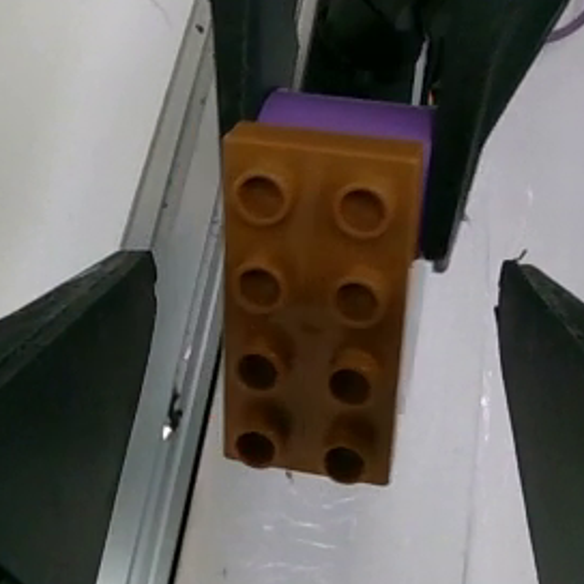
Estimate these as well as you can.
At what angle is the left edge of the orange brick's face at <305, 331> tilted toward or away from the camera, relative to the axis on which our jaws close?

9° away

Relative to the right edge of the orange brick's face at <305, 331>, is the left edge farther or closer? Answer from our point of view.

farther

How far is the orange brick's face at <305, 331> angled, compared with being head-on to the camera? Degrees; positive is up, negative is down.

-29

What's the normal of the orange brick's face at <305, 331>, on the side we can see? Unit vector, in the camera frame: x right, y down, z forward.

x=-0.23, y=0.43, z=-0.87

